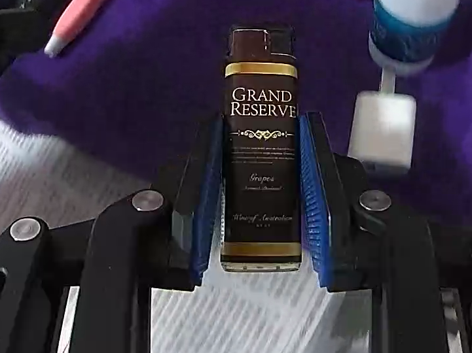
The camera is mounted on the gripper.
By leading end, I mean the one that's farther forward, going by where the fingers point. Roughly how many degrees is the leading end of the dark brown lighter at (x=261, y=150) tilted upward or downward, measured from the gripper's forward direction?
up by 47 degrees

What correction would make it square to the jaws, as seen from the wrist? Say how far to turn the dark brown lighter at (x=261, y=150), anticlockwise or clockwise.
turn it clockwise by 2 degrees

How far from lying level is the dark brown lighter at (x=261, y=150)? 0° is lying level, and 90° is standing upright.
6 degrees

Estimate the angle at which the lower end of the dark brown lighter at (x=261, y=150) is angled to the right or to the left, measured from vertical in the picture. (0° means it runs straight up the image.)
right by 2 degrees

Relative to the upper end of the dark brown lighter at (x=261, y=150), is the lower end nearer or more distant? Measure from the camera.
nearer

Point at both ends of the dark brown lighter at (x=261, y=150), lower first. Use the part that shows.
(x=264, y=272) and (x=258, y=26)

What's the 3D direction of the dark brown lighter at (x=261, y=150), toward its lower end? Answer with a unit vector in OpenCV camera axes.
[0.01, 0.99, -0.11]

